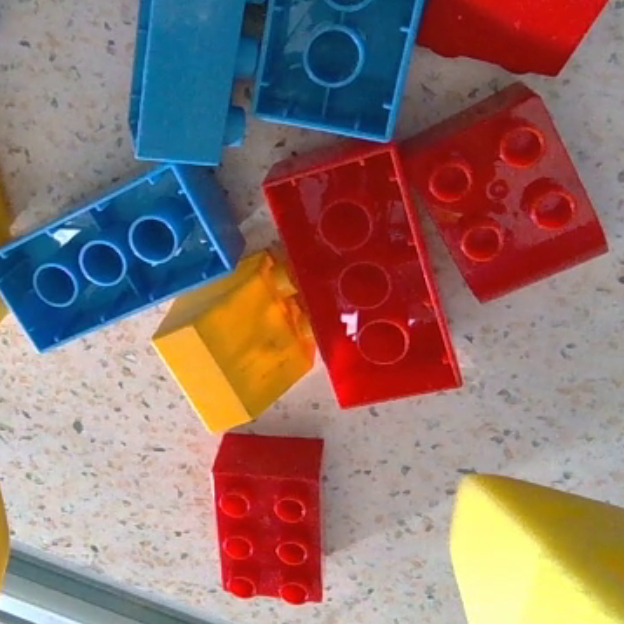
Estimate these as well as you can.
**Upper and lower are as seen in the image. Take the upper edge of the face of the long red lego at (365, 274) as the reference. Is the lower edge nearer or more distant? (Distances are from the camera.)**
more distant

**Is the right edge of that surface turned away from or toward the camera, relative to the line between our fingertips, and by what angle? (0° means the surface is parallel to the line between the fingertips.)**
toward by 10 deg

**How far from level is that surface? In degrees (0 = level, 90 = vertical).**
3 deg

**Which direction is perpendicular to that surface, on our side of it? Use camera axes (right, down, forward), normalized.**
x=-0.05, y=0.41, z=-0.91

